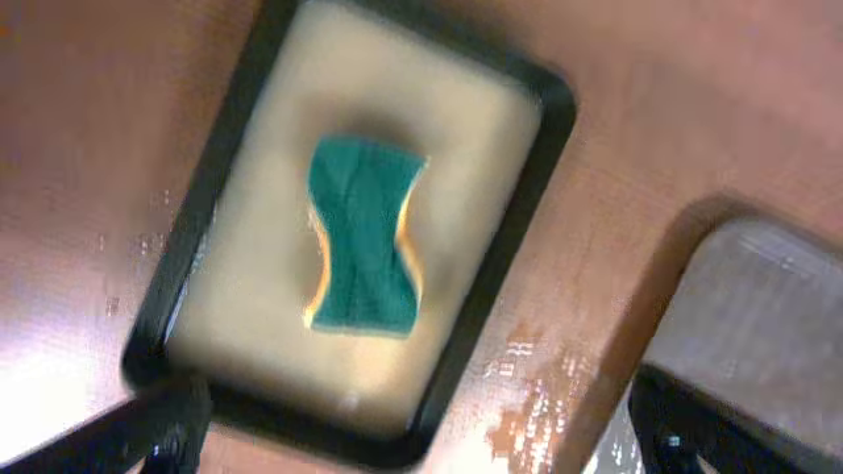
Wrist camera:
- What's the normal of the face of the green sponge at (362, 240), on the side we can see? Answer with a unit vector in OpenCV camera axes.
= [0.12, 0.10, -0.99]
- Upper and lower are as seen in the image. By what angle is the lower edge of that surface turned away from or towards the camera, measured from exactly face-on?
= 6° away.
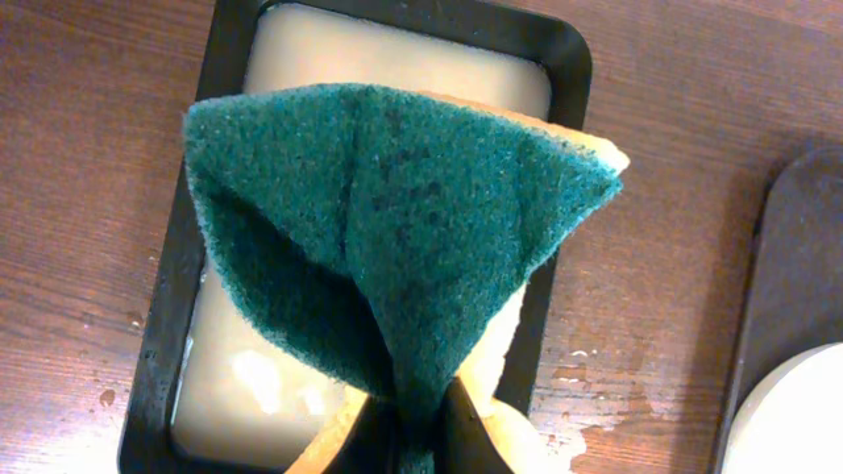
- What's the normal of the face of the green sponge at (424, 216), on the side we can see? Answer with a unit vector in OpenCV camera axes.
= [0.00, -0.01, -1.00]
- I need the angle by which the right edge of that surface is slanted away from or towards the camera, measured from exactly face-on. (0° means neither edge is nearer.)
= 0°.
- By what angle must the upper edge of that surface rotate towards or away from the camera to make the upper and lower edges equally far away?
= Turn it 3° towards the camera.
